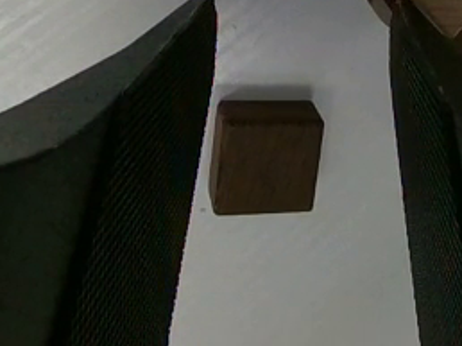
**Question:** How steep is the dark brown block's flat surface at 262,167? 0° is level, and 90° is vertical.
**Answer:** 1 degree

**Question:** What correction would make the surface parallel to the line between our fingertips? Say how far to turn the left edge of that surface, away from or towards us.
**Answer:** Turn it away from us by 16 degrees

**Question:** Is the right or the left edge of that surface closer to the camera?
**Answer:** Left

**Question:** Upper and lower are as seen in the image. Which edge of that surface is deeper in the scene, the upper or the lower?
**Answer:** Lower

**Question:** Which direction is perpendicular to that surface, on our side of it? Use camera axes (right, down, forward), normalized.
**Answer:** x=0.14, y=0.49, z=-0.86

